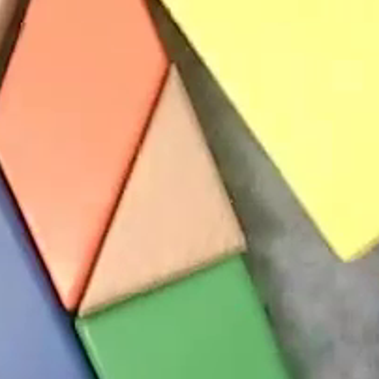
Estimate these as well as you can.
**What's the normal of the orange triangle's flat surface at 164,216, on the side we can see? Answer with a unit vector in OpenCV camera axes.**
x=0.01, y=-0.10, z=-0.99

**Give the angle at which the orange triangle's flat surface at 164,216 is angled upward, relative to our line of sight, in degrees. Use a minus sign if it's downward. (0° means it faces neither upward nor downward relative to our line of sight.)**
4

